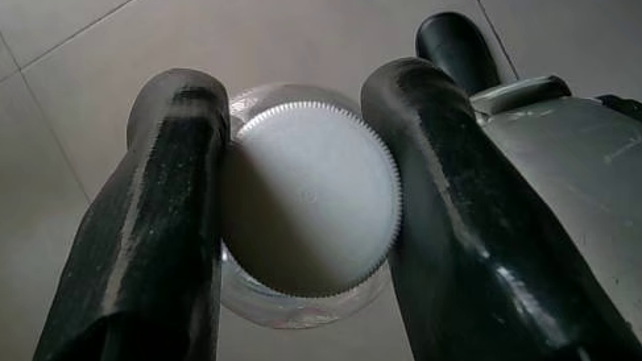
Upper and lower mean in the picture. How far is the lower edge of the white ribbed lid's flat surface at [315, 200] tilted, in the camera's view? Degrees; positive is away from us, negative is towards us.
4

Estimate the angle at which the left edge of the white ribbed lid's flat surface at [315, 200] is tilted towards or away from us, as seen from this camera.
away by 1°

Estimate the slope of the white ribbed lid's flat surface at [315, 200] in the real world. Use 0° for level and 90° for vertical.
23°

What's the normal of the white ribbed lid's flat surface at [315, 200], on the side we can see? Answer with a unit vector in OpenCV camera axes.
x=0.00, y=0.03, z=-1.00

